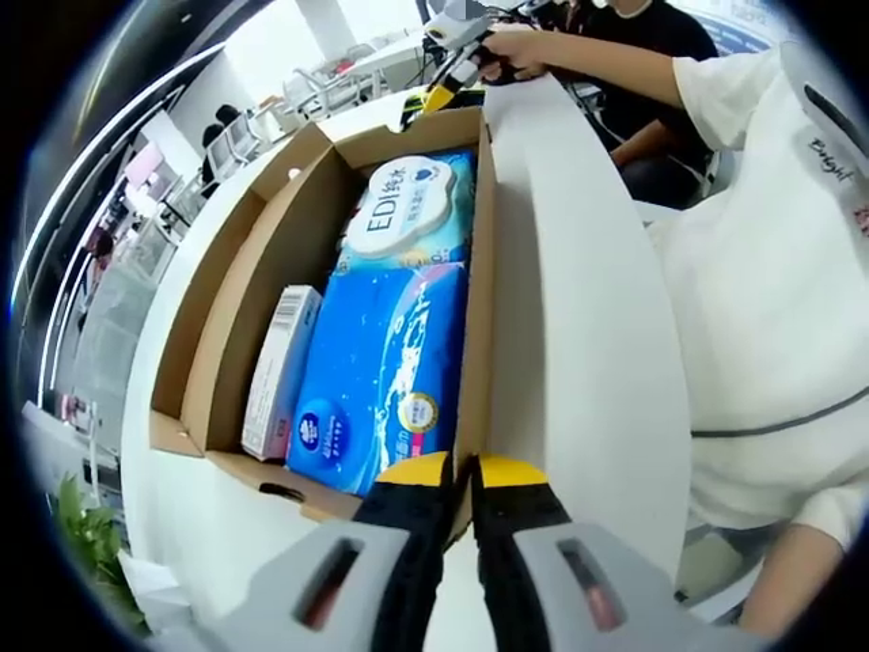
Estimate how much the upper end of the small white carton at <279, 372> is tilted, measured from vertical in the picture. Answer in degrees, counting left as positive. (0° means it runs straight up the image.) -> -14
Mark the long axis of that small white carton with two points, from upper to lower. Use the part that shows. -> <306, 286> and <262, 461>
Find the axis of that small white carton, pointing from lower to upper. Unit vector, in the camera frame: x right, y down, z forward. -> [0.16, -0.91, 0.38]
